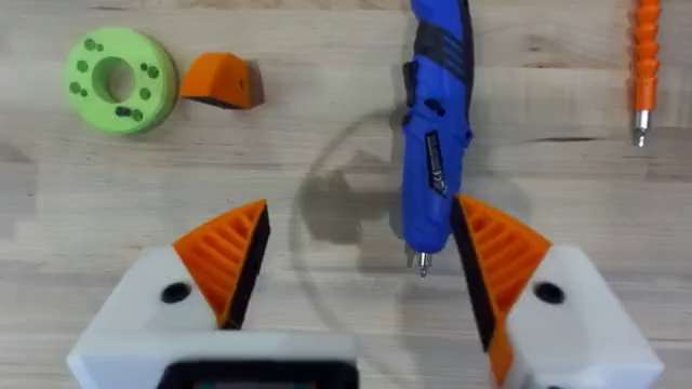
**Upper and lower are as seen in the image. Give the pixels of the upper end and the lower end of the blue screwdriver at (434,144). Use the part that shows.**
(450,0) and (419,276)

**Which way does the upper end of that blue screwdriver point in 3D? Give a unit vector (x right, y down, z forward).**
x=0.10, y=-0.99, z=-0.07

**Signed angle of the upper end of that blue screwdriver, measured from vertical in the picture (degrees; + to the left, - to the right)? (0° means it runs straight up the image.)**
-6

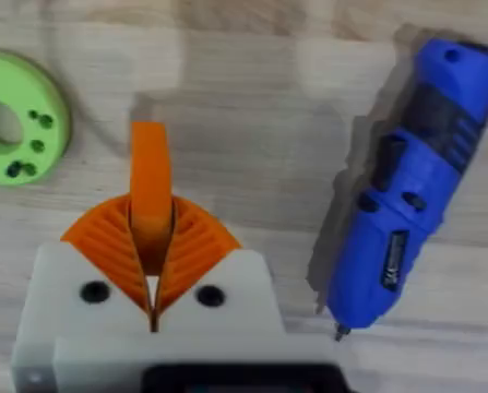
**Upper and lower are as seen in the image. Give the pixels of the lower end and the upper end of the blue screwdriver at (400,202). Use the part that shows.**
(338,340) and (472,42)

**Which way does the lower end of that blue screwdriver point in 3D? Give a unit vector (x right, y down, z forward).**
x=-0.21, y=0.88, z=0.43

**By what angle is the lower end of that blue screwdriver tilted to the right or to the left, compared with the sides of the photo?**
24° to the left

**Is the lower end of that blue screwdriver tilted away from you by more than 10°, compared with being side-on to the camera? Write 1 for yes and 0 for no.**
1

